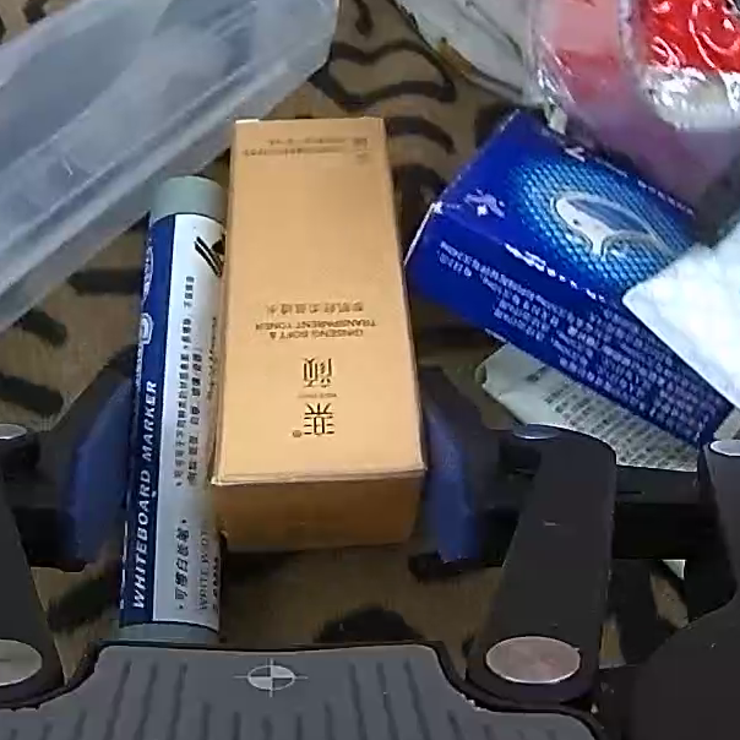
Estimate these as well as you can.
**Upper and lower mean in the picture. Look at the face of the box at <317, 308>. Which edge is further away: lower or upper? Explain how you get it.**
Normal (right, down, forward): (0.01, -0.58, -0.81)
Result: Upper

